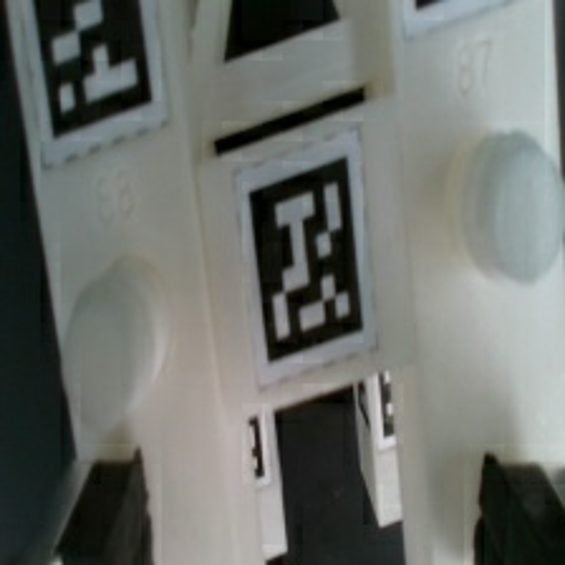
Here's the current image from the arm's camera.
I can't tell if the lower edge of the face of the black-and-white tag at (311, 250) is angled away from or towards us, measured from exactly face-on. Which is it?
Away
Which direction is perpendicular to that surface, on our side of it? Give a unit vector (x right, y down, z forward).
(0.00, 0.23, -0.97)
